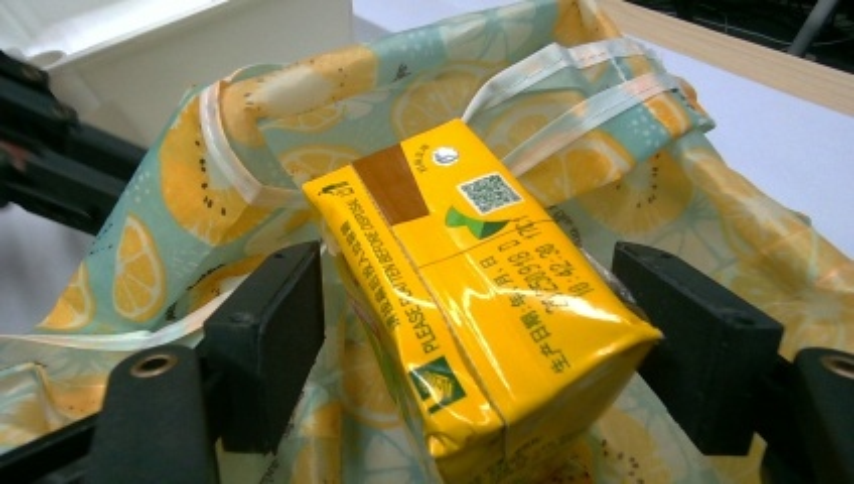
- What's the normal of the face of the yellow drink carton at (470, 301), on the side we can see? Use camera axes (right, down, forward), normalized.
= [-0.05, -0.52, -0.85]
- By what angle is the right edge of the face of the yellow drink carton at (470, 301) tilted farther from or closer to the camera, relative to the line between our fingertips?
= 4 deg closer
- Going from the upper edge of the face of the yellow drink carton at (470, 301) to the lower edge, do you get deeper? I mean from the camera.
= No
